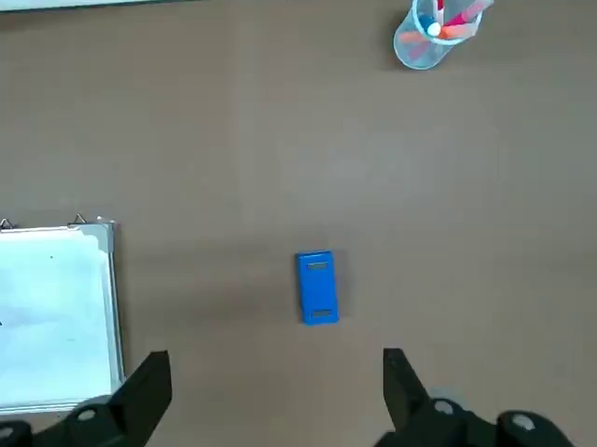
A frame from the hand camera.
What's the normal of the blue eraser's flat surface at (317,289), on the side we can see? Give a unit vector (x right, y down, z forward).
(0.03, 0.04, -1.00)
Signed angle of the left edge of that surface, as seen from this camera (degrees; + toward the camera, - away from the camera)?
5
